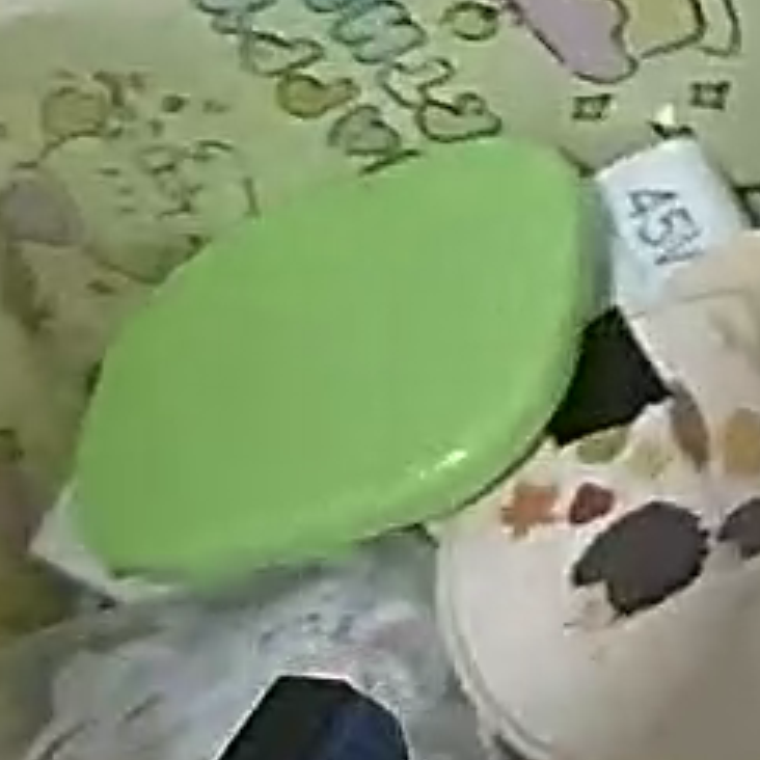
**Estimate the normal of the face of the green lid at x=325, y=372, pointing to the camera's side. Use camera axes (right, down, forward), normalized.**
(-0.52, -0.56, -0.64)

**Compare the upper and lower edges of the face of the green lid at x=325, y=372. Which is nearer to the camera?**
The lower edge.

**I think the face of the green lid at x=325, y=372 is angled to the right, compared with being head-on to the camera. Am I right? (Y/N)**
N

